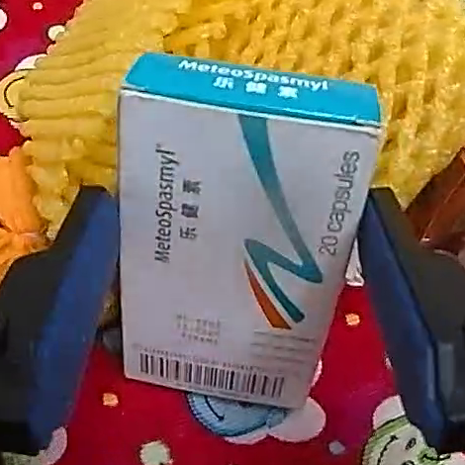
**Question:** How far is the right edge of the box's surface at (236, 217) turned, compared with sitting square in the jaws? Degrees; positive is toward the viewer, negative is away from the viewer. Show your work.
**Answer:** Normal (right, down, forward): (-0.12, 0.60, -0.79)
Line between the fingertips: (1.00, 0.00, 0.00)
Result: 6

